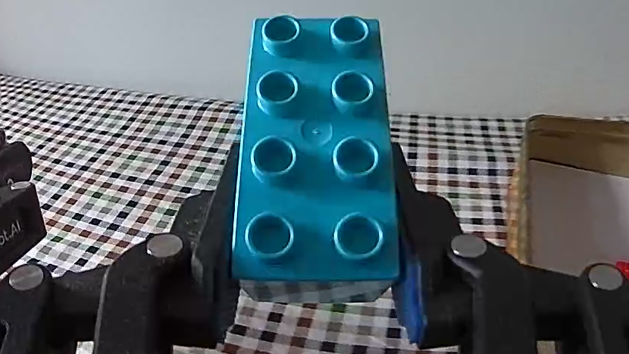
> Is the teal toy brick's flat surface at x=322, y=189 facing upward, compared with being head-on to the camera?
Yes
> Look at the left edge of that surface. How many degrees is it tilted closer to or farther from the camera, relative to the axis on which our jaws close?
2° farther from the camera
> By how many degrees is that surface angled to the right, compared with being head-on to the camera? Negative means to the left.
0
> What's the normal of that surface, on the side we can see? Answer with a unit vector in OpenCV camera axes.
[-0.02, -0.40, -0.92]
